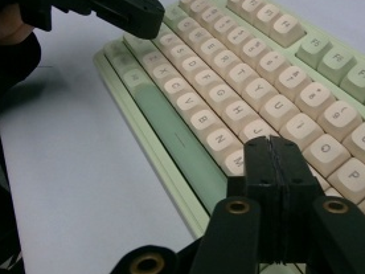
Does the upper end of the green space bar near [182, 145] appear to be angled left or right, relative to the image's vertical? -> left
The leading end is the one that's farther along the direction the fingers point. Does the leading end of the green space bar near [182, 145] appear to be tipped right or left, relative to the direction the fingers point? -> left
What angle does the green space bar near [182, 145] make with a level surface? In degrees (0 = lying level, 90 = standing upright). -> 1 degree
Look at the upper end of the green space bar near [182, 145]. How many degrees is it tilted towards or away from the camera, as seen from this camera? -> 41 degrees away from the camera
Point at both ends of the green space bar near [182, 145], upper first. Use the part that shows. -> [140, 86] and [223, 202]
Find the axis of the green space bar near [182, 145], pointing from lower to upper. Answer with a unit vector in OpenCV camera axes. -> (-0.45, -0.62, 0.64)
